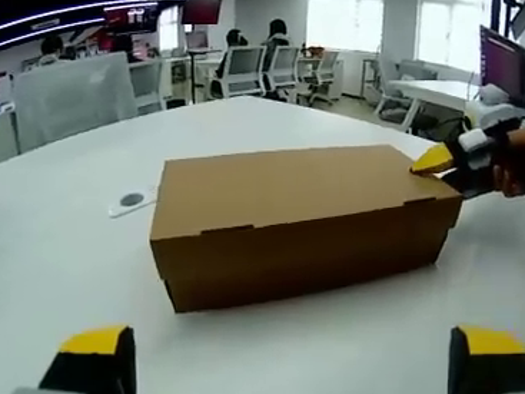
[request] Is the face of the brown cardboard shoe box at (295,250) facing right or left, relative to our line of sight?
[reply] right
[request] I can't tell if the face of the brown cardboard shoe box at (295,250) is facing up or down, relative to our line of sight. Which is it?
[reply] down
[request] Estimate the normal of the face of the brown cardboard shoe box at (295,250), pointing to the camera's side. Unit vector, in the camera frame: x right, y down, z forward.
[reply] x=0.20, y=0.50, z=-0.84
